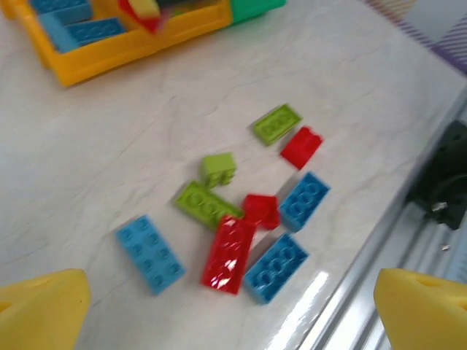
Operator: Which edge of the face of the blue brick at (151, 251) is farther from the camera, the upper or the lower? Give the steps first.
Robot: Normal (right, down, forward): [0.25, -0.46, -0.85]
Result: upper
